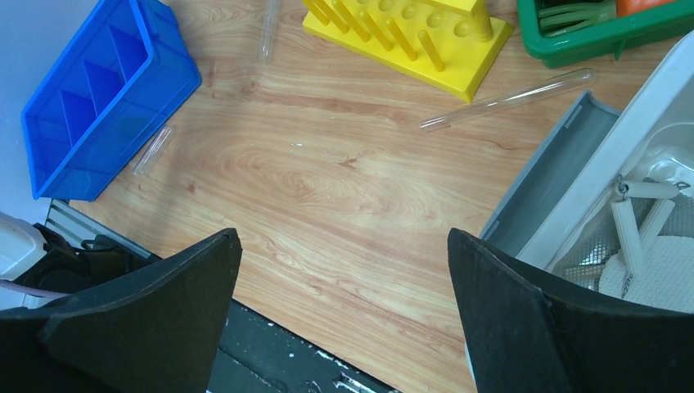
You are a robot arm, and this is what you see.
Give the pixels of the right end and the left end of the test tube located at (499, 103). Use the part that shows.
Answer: (596, 73) and (420, 127)
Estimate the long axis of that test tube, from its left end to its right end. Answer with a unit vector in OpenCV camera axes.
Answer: [0.87, -0.21, -0.43]
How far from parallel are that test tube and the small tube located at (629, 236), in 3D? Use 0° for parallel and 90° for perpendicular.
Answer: 88°
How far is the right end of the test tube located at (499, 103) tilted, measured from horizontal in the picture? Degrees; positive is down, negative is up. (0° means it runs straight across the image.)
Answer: -17
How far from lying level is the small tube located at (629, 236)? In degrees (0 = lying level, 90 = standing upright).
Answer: 33°
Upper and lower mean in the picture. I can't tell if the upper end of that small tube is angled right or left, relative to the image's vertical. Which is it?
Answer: left
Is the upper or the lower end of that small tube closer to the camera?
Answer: upper
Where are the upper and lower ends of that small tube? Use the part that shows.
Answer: (621, 199) and (636, 275)
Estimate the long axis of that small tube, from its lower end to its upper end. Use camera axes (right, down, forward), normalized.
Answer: [-0.39, -0.88, -0.28]
